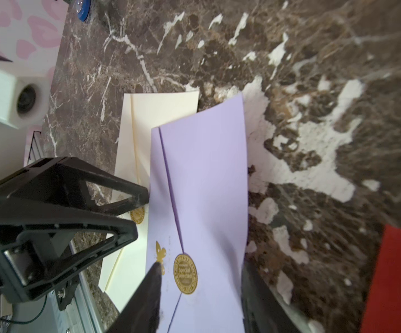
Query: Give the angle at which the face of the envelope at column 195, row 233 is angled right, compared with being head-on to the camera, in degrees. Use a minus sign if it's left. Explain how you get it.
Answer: Normal (right, down, forward): [-0.61, -0.06, -0.79]
Result: -40
